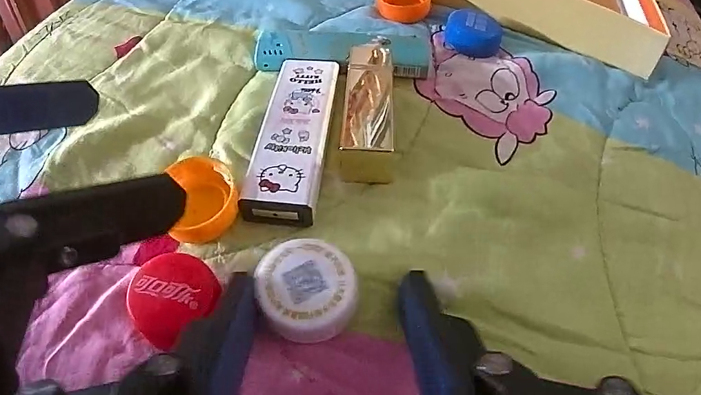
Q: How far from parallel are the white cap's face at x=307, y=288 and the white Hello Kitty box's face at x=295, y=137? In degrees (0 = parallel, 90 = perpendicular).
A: 4°
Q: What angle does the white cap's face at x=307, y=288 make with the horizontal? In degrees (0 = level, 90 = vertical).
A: 4°
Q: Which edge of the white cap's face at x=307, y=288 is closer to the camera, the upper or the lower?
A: the lower edge
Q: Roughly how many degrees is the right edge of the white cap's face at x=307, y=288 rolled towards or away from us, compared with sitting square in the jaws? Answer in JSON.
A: {"direction": "towards", "degrees": 1}
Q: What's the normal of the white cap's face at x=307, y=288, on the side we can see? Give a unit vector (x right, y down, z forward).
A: x=0.02, y=-0.51, z=-0.86
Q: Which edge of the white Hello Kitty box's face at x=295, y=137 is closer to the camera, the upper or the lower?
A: the lower edge
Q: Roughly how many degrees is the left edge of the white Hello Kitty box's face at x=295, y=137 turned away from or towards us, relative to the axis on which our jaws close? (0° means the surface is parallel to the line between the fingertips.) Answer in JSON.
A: {"direction": "away", "degrees": 2}
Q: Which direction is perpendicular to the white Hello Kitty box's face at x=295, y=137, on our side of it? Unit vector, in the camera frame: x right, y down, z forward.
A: x=0.01, y=-0.58, z=-0.82
